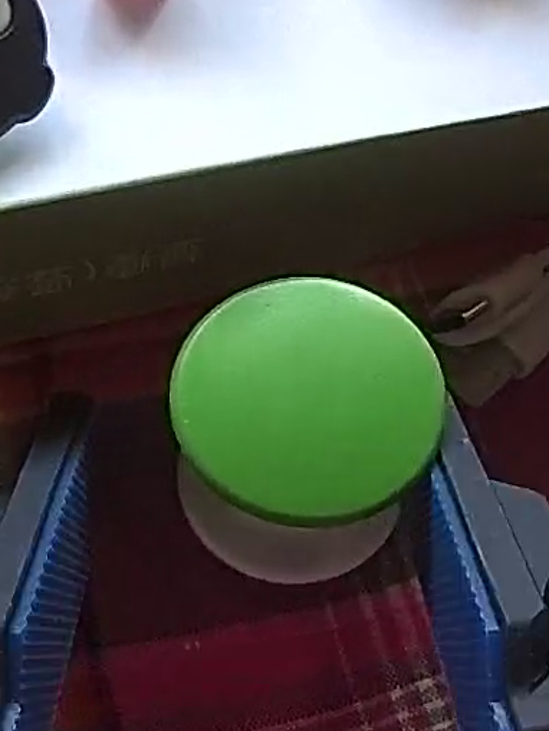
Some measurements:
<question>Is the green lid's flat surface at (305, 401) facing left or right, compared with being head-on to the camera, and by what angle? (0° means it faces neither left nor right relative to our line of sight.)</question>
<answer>6 degrees right</answer>
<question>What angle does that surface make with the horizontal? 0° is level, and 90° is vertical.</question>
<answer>5 degrees</answer>
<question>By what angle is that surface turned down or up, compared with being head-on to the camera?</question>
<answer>22 degrees up</answer>
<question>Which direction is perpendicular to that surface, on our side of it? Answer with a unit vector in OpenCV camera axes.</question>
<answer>(0.07, -0.41, -0.91)</answer>
